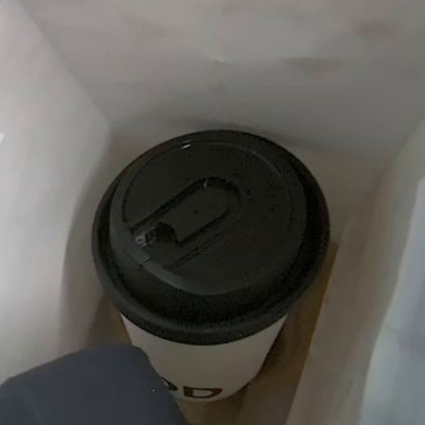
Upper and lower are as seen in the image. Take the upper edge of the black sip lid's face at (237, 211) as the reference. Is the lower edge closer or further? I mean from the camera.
closer
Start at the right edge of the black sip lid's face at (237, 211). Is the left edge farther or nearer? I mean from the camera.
nearer
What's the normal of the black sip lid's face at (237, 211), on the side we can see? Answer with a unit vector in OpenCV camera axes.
[0.09, -0.48, -0.87]
